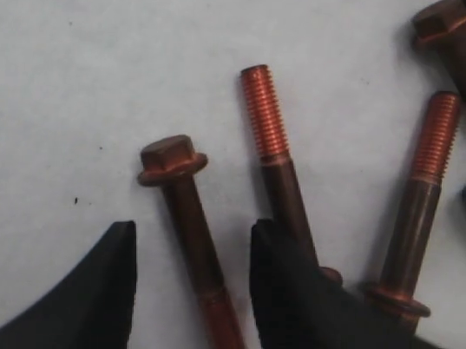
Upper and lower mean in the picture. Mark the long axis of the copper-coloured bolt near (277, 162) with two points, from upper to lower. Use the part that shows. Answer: (251, 67) and (305, 265)
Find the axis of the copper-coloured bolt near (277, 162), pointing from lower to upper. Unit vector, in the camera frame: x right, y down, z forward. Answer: (-0.25, -0.96, -0.11)
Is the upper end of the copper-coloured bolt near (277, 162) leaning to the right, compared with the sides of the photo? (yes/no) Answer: No.
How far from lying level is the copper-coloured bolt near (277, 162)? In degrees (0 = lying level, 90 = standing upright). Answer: 6 deg.
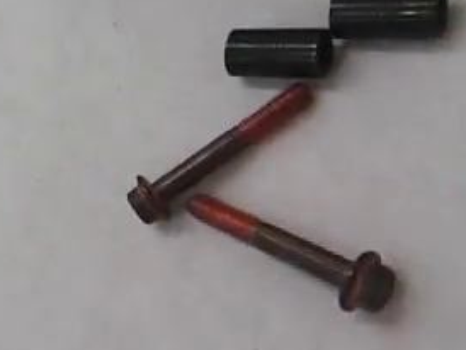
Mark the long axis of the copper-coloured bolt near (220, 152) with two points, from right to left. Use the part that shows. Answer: (311, 89) and (135, 211)
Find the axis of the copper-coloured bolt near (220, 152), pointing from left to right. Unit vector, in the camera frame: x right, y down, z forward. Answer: (0.81, -0.57, -0.10)
